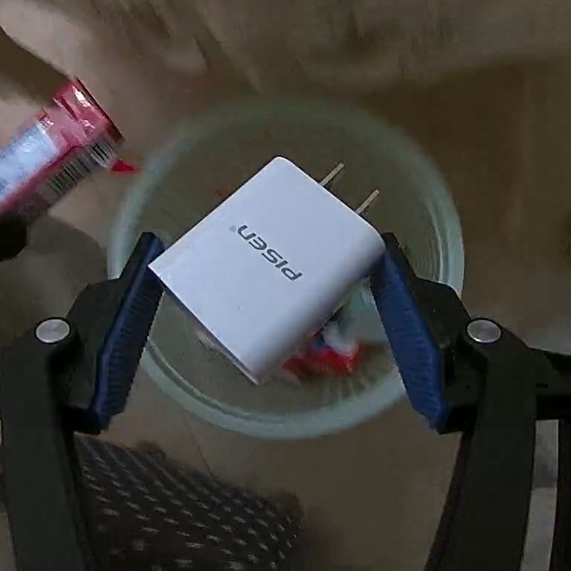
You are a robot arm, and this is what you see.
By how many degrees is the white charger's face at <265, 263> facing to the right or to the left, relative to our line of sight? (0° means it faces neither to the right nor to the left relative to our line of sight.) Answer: to the right by 1°
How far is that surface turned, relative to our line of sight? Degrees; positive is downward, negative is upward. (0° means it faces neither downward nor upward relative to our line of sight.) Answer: -20
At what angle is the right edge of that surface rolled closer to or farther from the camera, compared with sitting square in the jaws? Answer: farther from the camera by 1°
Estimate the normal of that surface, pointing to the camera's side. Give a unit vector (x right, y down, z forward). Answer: [0.06, -0.30, -0.95]
